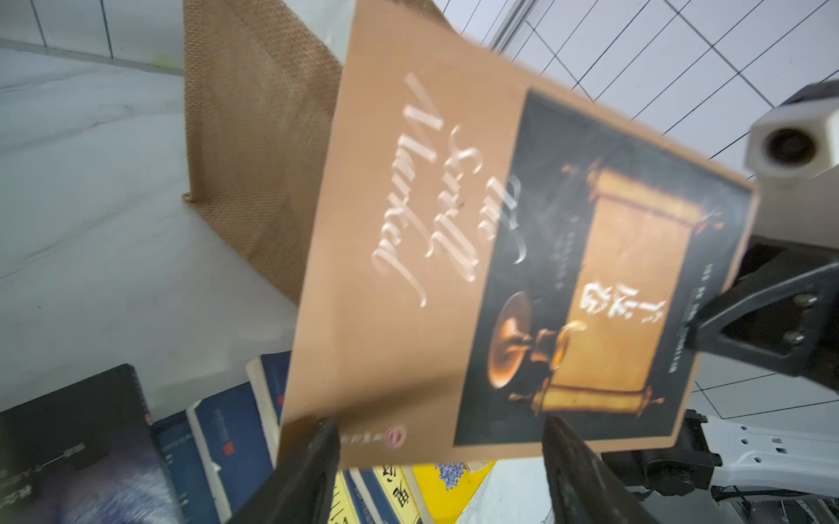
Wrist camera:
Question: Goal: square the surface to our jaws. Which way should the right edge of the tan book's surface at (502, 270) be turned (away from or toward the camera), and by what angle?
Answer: turn it toward the camera by 18°

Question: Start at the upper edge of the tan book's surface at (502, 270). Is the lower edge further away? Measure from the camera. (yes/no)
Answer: yes

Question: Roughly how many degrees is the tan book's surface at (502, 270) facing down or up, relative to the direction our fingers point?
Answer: up by 15°

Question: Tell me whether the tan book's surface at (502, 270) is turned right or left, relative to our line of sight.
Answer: right

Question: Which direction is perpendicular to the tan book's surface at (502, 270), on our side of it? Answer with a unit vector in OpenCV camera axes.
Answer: [0.27, 0.19, -0.94]

